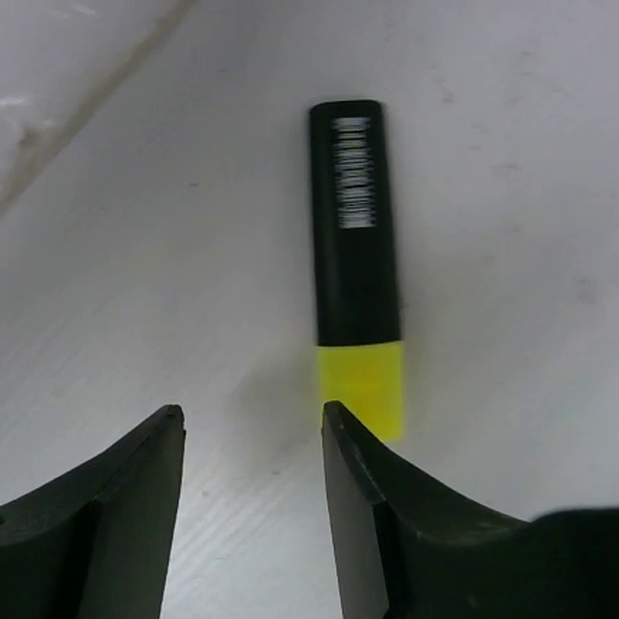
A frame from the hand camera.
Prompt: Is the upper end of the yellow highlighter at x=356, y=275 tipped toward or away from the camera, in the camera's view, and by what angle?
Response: toward by 1 degree

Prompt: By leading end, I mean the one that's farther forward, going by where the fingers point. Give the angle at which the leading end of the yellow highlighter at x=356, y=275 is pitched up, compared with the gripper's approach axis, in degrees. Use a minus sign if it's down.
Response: 47

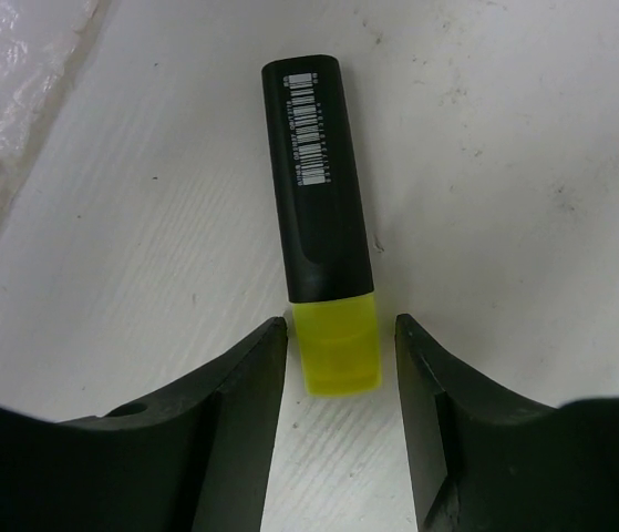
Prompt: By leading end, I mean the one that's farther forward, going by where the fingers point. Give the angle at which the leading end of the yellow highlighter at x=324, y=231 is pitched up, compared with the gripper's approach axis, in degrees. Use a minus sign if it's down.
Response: 42

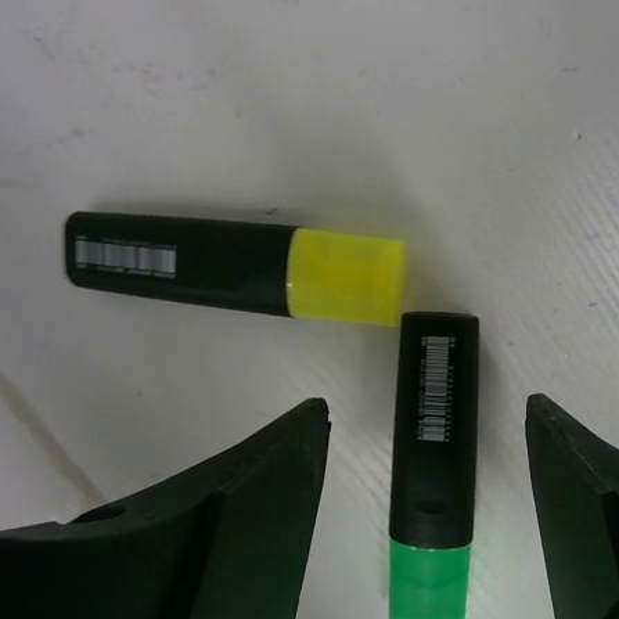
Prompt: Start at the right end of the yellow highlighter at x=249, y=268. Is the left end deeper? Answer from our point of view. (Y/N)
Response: Y

